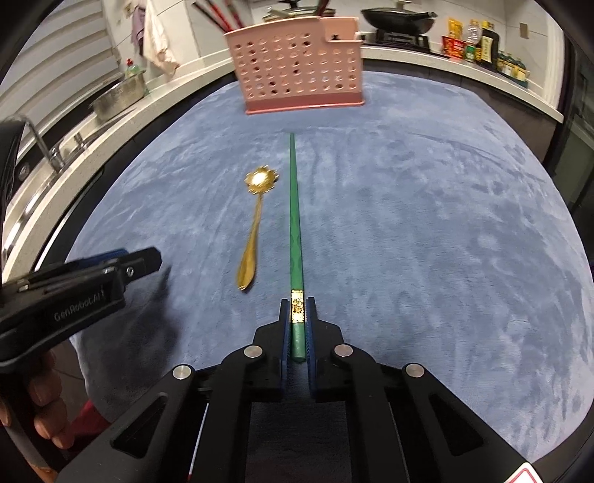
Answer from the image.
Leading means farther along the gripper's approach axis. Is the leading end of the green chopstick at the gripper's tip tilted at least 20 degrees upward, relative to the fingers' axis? Yep.
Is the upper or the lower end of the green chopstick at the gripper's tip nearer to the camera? The lower end.
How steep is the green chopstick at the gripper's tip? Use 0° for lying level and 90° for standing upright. 2 degrees.
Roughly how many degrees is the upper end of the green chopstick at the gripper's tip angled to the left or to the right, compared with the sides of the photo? To the left by 2 degrees.
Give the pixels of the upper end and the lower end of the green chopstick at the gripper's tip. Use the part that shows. (292, 133) and (299, 362)
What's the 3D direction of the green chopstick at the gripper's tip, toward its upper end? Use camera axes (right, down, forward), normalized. (-0.03, -0.78, 0.63)
